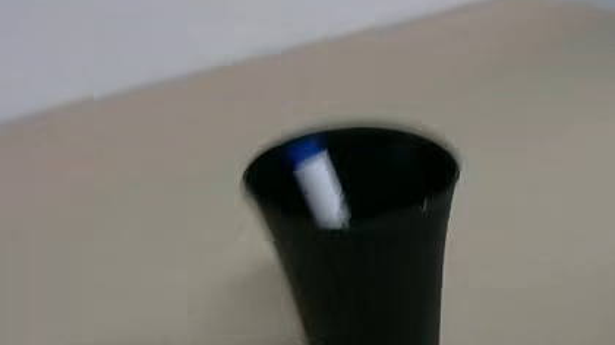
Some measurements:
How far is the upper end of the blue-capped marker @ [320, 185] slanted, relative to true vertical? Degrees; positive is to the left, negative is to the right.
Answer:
15
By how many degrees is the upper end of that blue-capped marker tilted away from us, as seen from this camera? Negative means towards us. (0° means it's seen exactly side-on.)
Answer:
-3
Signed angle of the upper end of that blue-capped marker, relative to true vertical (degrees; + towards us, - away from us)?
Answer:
-27
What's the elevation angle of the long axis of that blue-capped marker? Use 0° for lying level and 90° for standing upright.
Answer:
60°.
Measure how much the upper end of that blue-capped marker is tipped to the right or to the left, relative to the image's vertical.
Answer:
21° left.
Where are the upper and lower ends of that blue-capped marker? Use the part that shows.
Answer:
[303, 140] and [337, 229]
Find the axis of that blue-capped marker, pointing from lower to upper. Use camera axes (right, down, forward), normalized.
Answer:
x=-0.34, y=-0.94, z=-0.02
